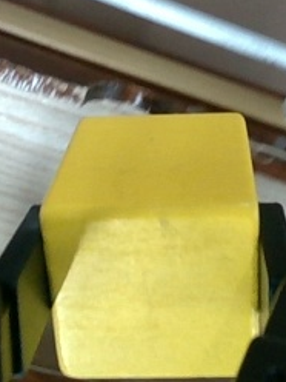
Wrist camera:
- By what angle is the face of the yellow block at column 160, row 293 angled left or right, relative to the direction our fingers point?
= 2 degrees left
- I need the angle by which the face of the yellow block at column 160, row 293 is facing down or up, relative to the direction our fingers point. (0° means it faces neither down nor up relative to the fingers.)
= 7 degrees down
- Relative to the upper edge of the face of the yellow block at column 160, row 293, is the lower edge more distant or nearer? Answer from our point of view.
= more distant
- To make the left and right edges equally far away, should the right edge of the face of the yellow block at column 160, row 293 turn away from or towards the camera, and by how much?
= turn it 5 degrees away from the camera
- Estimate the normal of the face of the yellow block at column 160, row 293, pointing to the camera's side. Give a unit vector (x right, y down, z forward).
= (-0.10, 0.50, -0.86)
